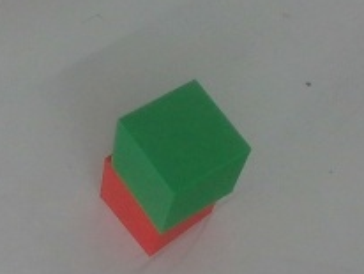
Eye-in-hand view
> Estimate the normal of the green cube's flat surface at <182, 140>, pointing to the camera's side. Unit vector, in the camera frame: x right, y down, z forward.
(0.17, -0.40, -0.90)
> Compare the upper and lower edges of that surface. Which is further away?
Upper
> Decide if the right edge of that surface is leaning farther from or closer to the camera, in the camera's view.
Farther
